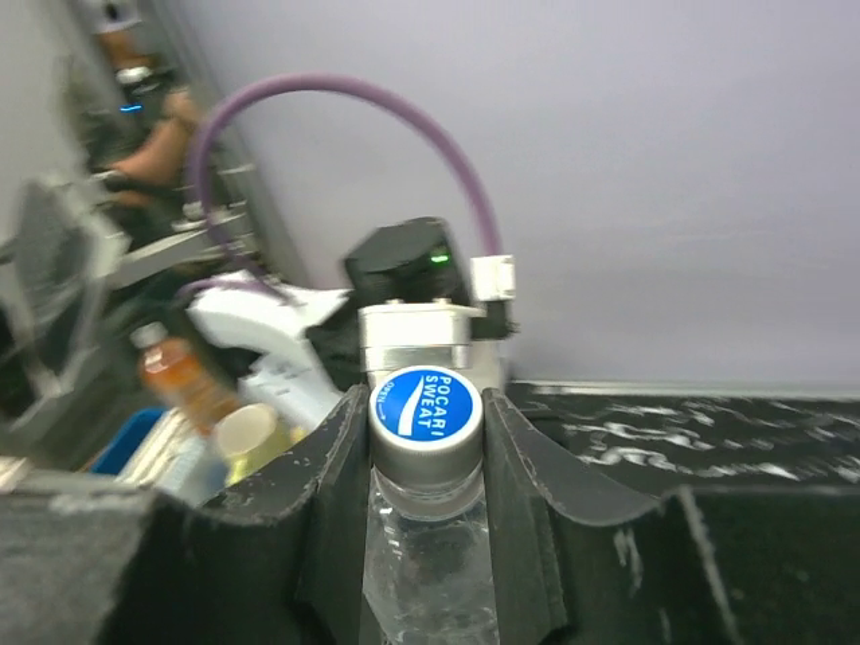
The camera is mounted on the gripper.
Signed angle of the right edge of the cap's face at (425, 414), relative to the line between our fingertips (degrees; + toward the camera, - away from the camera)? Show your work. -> Normal (right, down, forward): x=-0.02, y=-0.78, z=-0.63
Line between the fingertips: x=1.00, y=-0.01, z=-0.01
Result: 1
